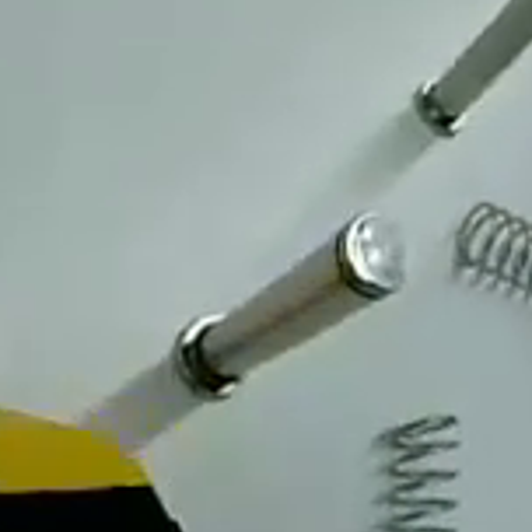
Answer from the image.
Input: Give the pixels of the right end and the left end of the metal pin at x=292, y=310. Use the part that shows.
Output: x=402, y=238 and x=177, y=374
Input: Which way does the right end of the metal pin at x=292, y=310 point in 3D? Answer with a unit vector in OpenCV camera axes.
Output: (0.46, -0.33, -0.82)
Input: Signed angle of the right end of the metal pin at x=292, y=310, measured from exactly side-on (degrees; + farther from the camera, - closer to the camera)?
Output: -58
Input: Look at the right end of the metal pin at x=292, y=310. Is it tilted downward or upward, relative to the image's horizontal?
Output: up
